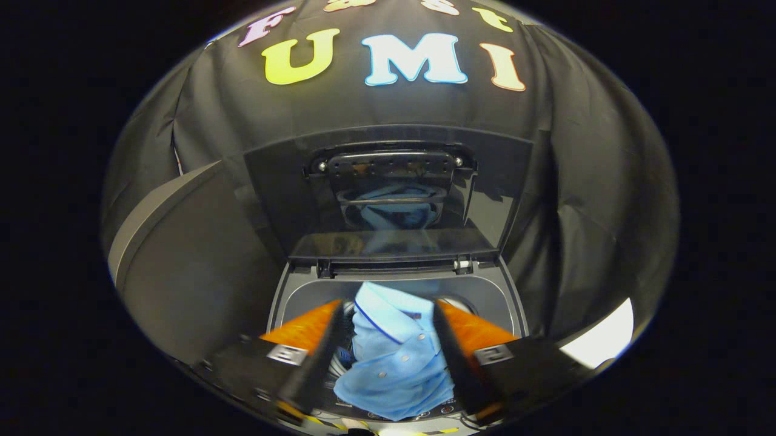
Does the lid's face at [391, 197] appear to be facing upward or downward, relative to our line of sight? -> down
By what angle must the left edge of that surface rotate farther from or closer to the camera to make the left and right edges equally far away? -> turn it 2° closer to the camera
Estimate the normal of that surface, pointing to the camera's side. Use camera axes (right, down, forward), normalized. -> x=-0.04, y=0.58, z=-0.82
